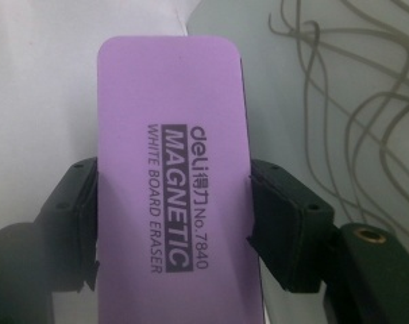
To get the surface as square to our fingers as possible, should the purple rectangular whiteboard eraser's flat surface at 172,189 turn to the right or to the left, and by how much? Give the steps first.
Normal (right, down, forward): [0.23, -0.18, -0.96]
Fingers: [-0.19, -0.30, 0.94]
Result: Turn it to the left by 2 deg.
